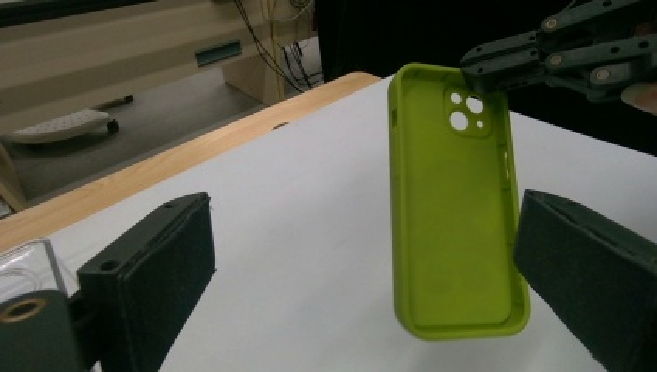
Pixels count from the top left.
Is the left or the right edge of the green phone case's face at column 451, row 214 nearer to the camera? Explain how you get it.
Normal (right, down, forward): [0.25, -0.22, -0.95]
Result: left
